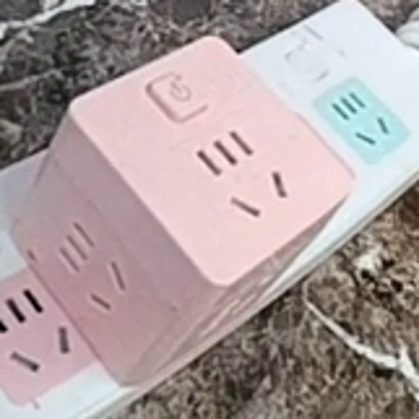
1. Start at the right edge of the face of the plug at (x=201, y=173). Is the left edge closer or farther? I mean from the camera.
Closer
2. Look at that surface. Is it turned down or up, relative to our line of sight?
Up
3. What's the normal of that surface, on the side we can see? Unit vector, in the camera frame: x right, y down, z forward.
[0.38, -0.54, -0.75]
